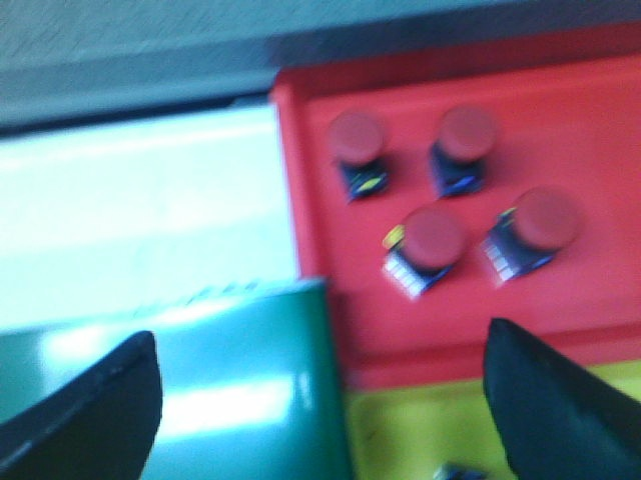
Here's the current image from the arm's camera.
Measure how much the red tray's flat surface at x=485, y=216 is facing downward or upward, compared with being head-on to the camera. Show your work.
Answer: Normal (right, down, forward): x=-0.06, y=-0.30, z=-0.95
Result: Up by 21°.
